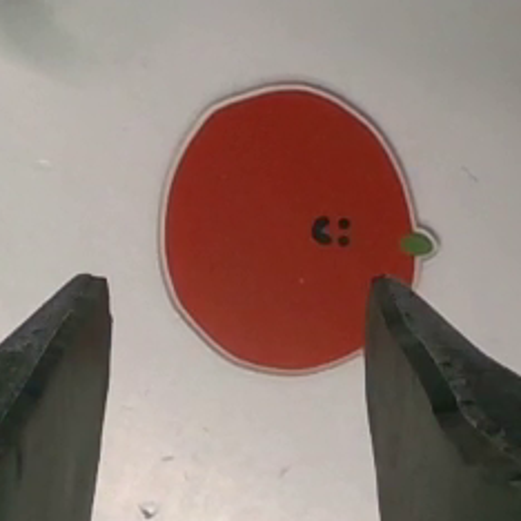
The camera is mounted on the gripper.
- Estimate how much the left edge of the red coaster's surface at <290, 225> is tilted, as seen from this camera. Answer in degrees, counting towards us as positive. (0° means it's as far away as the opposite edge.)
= -5
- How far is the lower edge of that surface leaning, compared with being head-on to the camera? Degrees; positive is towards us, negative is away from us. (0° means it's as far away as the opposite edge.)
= -4
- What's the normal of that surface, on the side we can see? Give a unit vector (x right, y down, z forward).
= (-0.12, 0.10, -0.99)
